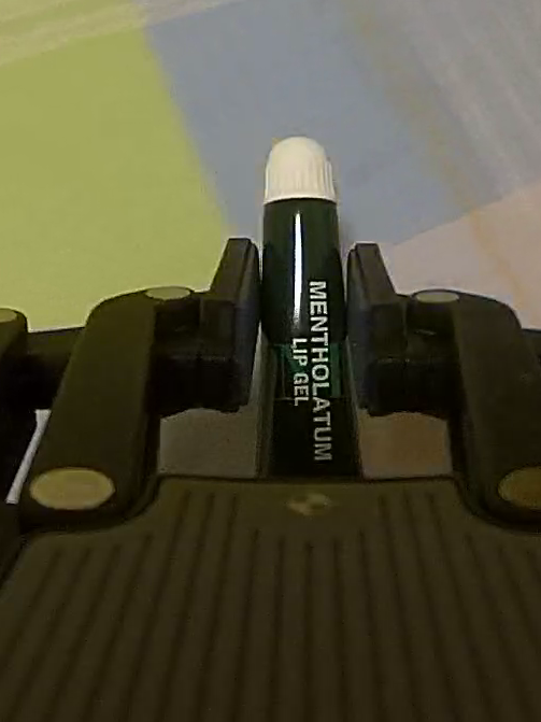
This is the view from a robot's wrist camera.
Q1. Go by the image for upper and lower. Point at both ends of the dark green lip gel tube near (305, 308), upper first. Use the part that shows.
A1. (295, 136) and (317, 478)

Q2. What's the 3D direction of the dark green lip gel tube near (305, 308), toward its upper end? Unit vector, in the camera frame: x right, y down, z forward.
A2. [-0.02, -0.80, 0.59]

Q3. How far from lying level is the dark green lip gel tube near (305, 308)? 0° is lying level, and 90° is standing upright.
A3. 27°.

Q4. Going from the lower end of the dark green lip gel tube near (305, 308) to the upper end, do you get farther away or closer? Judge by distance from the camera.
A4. Farther away.

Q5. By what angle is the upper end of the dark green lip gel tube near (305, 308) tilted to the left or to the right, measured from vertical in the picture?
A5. 4° left.

